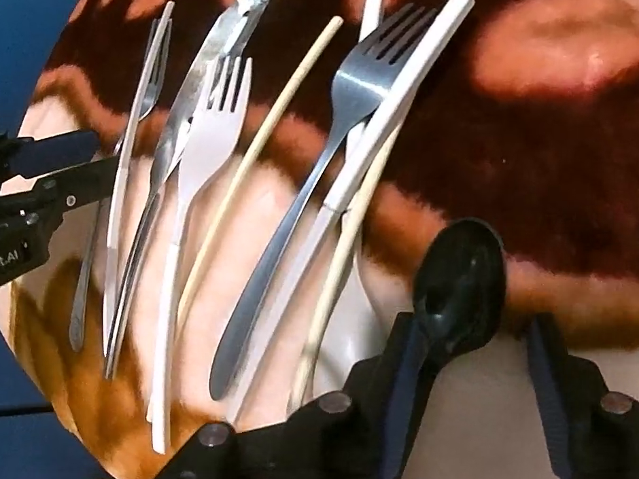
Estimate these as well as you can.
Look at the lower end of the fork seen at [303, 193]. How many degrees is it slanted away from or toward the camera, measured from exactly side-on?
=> Away by 6°
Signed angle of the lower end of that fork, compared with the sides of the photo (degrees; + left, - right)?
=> 27
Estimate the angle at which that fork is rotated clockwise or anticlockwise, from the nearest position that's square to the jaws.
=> Clockwise by 29°
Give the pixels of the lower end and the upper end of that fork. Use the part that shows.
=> [215, 399] and [421, 0]
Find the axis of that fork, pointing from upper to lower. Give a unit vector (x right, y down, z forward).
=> [-0.46, 0.88, 0.15]
